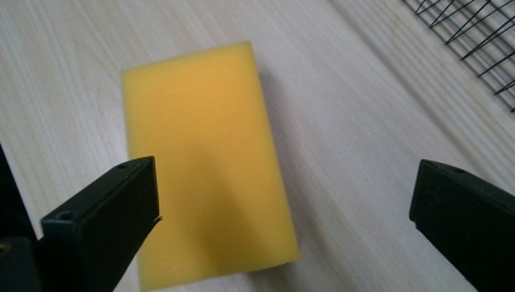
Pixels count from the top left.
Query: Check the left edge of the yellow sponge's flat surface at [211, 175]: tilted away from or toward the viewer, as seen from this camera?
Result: Away
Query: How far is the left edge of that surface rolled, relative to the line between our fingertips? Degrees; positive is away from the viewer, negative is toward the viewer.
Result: 5
